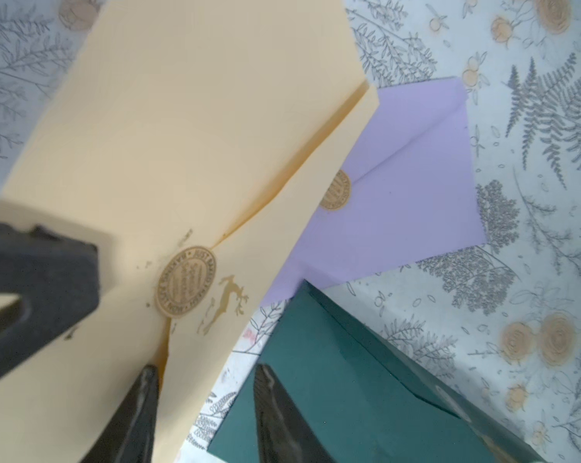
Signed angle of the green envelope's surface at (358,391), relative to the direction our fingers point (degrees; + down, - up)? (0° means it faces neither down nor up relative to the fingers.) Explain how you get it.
Normal (right, down, forward): [0.46, 0.01, -0.89]
Fingers: [-0.27, -0.45, 0.85]
Result: -26
